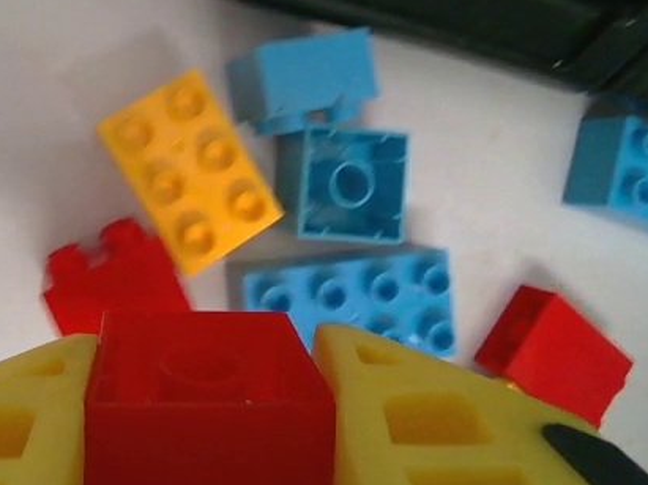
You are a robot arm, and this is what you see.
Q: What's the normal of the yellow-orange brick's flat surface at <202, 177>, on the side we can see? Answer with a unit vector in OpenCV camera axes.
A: (0.40, 0.13, -0.91)
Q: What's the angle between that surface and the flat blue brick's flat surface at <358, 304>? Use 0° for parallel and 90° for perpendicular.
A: 3°
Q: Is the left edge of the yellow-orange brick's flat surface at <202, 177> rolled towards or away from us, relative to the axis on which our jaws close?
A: towards us
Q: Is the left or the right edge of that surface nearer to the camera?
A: the left edge
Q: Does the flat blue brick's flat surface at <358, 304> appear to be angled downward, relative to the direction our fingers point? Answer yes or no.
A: no
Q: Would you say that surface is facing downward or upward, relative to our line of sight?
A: downward
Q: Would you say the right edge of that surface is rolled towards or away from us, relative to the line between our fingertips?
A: away from us
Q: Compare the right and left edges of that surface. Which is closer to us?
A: the left edge
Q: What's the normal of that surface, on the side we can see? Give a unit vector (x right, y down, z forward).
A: (0.42, 0.08, -0.91)
